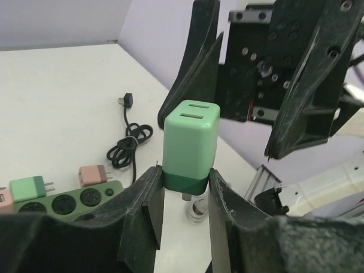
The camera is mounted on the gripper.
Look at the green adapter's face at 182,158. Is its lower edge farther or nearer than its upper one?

farther

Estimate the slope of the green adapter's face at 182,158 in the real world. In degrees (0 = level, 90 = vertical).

79 degrees

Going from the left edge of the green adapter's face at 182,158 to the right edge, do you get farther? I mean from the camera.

no

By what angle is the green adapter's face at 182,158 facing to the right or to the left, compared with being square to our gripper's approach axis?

to the left by 13 degrees

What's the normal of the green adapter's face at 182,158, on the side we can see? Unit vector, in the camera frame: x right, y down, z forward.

[-0.26, 0.35, -0.90]

